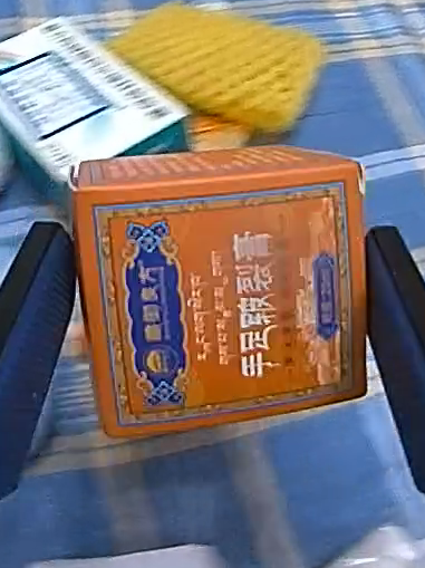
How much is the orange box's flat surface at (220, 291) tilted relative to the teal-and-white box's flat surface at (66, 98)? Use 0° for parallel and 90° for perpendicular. 50 degrees
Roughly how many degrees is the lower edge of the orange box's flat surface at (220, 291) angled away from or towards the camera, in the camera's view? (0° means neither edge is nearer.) Away by 14 degrees
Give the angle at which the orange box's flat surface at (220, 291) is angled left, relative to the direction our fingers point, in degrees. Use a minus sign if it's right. -10
